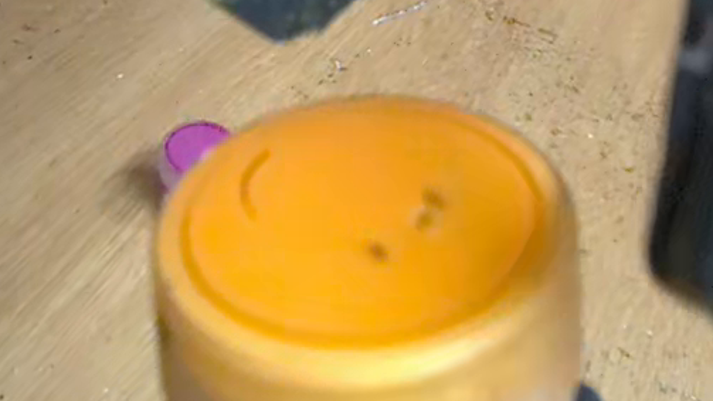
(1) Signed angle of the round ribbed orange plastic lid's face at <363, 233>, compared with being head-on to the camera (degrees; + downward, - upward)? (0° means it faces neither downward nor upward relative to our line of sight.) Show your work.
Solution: Normal (right, down, forward): (-0.02, -0.73, -0.68)
Result: -45
